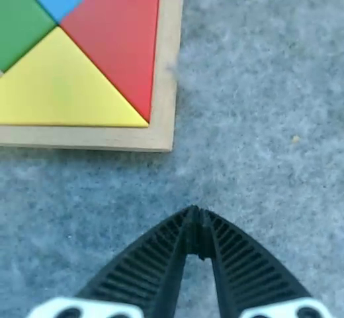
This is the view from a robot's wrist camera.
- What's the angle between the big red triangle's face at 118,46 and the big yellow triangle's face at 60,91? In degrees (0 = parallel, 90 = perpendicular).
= 1°
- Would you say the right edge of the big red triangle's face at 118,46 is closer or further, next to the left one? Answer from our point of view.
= closer
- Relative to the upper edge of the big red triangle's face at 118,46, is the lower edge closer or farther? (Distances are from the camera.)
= closer
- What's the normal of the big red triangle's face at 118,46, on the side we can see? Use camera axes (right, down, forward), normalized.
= (-0.21, -0.14, -0.97)
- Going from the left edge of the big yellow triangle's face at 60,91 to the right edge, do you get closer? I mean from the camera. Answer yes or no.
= yes
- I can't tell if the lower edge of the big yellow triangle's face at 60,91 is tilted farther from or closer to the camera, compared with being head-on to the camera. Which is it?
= closer
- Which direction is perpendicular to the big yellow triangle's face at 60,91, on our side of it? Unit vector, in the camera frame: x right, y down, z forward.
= (-0.23, -0.13, -0.97)
